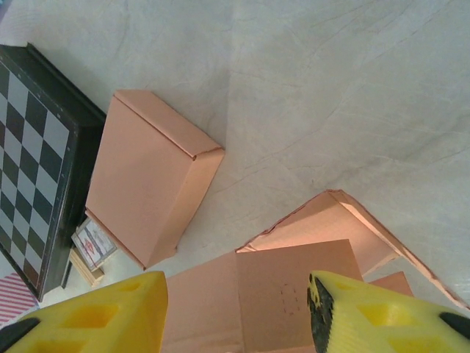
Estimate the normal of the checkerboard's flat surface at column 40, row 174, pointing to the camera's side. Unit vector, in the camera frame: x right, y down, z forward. x=-0.49, y=0.25, z=-0.83
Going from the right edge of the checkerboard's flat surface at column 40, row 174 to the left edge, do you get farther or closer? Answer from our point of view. Farther.
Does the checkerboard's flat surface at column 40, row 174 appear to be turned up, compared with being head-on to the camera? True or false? False.
